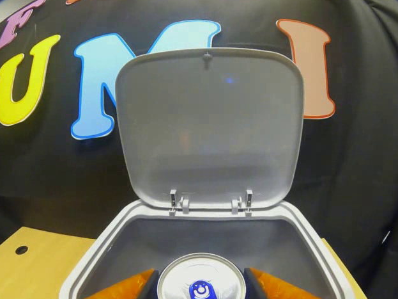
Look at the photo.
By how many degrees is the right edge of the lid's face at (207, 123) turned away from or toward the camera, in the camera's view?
1 degree toward the camera.

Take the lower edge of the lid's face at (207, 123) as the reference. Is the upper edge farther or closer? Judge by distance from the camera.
Closer.

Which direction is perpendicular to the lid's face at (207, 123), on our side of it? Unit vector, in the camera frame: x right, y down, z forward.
[-0.06, 0.31, -0.95]

